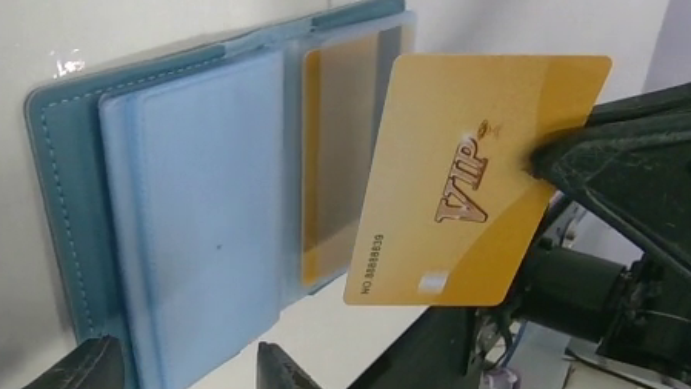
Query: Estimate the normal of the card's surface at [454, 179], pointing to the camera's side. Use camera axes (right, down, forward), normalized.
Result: (0.20, 0.54, -0.82)
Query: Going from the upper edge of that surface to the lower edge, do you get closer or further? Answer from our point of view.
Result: Further.
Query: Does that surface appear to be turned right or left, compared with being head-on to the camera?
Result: Right.
